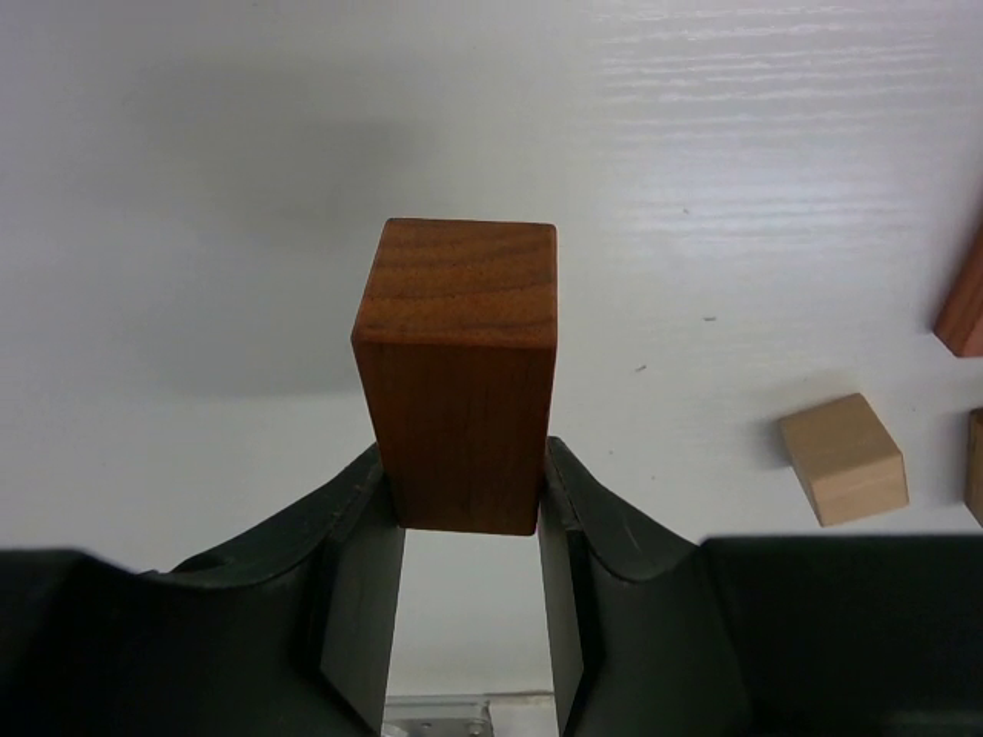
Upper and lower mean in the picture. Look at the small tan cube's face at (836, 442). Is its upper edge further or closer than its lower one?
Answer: Further.
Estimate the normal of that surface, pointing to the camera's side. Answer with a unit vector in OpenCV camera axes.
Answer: [-0.47, -0.66, -0.59]
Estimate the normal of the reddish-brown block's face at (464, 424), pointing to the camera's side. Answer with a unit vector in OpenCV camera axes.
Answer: [-0.05, 0.77, -0.64]
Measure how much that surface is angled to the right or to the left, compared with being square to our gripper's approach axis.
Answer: 3° left.
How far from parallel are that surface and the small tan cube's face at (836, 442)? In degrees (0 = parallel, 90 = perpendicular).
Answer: 84°.
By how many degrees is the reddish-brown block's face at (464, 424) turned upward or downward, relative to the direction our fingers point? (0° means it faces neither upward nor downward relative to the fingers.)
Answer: 1° down.
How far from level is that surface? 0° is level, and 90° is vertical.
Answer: 11°.
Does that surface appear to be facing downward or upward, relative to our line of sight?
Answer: Down.
